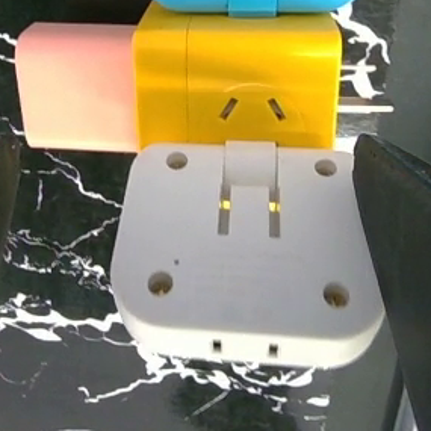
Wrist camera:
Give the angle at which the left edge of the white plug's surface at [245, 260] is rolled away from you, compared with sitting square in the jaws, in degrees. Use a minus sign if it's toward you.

1

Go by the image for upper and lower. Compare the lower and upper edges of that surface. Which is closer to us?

Lower.

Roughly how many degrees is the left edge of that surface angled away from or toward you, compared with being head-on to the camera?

Toward by 2 deg.

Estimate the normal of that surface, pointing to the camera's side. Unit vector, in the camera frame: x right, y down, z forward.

(0.00, -0.57, -0.82)

